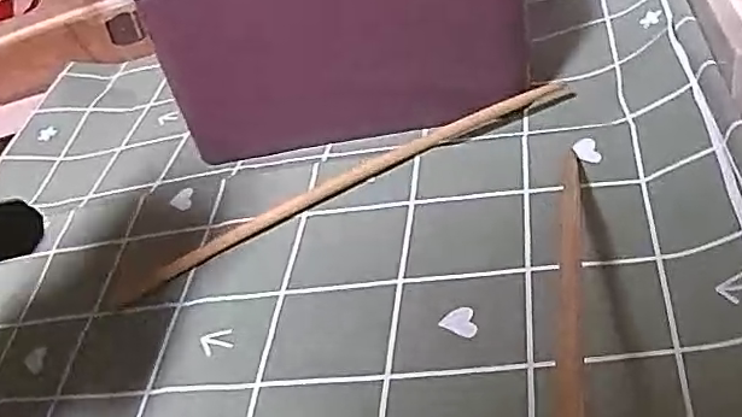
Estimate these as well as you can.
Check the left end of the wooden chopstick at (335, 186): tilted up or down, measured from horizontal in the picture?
down

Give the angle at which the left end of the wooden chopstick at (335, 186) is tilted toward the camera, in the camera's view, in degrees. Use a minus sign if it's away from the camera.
8

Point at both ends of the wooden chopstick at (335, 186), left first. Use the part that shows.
(110, 305) and (569, 83)

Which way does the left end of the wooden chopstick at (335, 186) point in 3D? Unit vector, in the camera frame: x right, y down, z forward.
[-0.89, 0.43, -0.15]

